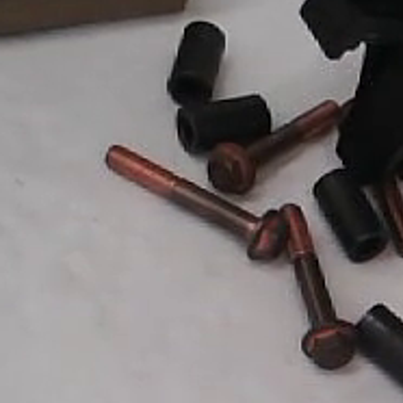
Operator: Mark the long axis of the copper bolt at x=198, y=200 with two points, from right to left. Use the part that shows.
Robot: x=284, y=246 and x=107, y=152
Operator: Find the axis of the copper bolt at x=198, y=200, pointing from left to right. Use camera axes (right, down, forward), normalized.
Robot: (0.84, 0.44, -0.32)
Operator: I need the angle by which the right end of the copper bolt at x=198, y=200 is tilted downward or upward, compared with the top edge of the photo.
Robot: Down by 28 degrees
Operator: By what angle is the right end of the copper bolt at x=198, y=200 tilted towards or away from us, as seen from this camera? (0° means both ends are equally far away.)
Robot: Towards by 19 degrees
